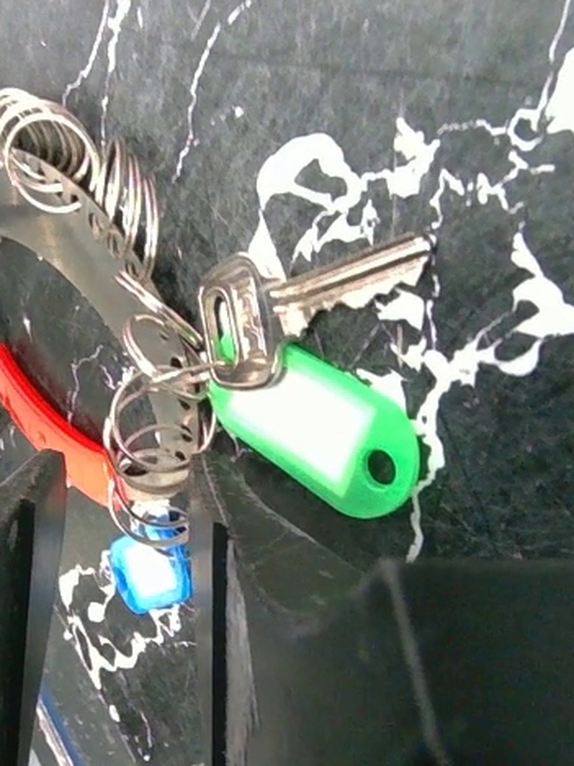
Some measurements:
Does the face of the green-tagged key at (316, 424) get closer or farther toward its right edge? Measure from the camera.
closer
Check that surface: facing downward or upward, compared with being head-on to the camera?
down
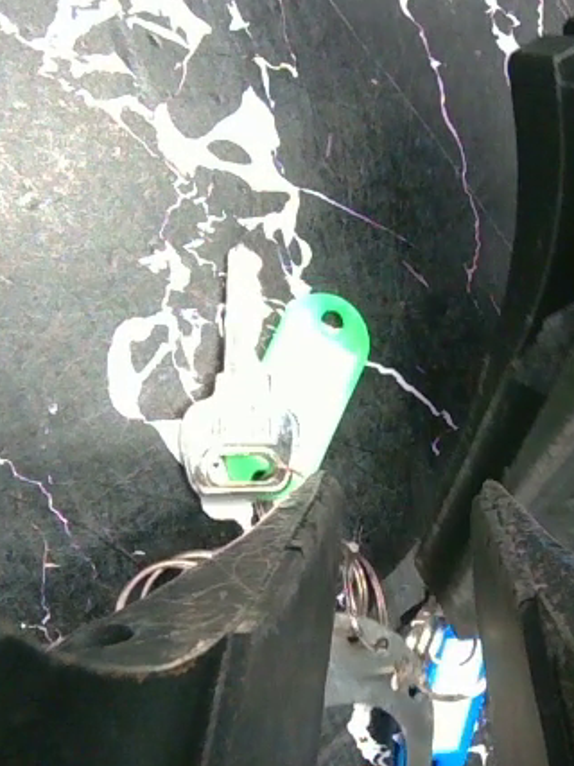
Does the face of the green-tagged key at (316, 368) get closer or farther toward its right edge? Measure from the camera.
farther
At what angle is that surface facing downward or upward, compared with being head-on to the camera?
up by 4 deg
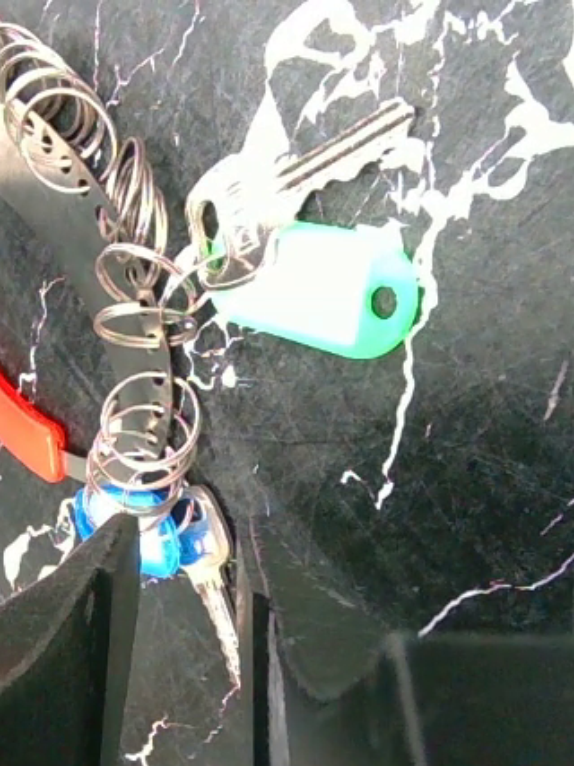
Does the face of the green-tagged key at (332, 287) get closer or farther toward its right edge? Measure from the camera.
closer
